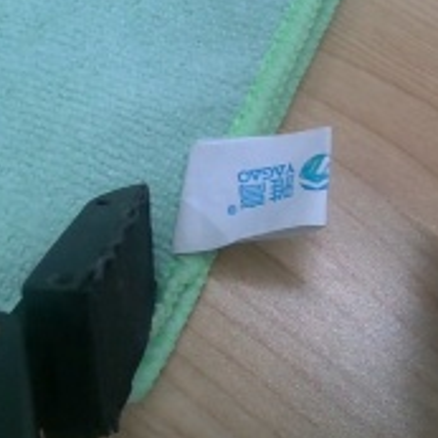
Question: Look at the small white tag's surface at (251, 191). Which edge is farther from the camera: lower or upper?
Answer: The upper edge

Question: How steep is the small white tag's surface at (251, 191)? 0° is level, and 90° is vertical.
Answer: 19 degrees

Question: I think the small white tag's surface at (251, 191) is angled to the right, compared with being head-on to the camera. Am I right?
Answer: No

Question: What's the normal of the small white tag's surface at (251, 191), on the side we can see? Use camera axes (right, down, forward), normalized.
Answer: x=-0.37, y=-0.21, z=-0.91

